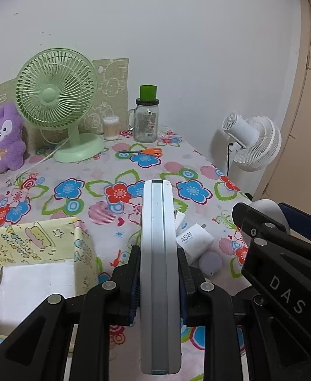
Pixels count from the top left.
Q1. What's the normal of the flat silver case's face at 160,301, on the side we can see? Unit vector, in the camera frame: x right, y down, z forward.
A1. [-0.03, -0.71, -0.70]

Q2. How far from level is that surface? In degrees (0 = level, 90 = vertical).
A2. 7°

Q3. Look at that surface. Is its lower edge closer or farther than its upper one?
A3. Closer

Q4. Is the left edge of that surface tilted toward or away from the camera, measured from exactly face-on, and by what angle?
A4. 0°

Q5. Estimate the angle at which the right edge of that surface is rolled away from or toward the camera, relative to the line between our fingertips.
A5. 3° toward

